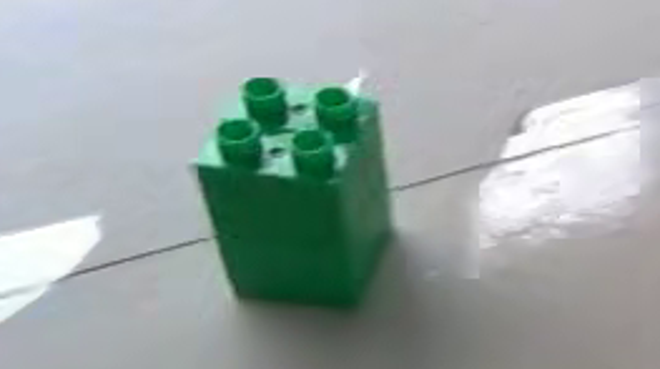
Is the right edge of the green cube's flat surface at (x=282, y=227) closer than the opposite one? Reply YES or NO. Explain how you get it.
Normal (right, down, forward): (-0.36, 0.53, -0.76)
Result: YES
